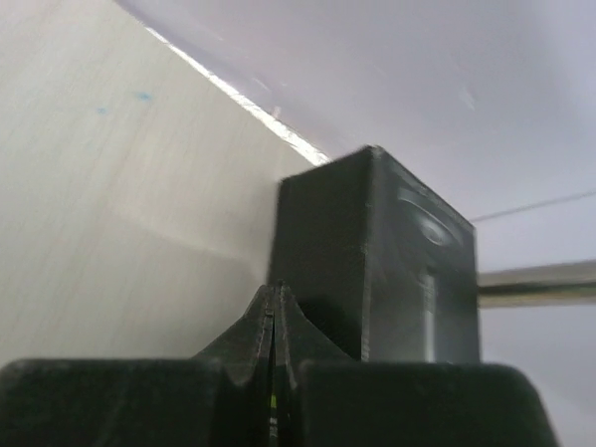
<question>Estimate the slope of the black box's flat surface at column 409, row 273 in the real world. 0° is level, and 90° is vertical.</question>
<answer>4 degrees</answer>
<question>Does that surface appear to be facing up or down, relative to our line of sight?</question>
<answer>Up</answer>
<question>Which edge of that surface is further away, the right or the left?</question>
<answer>Right</answer>
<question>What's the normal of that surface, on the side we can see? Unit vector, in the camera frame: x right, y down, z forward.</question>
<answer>x=0.67, y=-0.23, z=-0.70</answer>
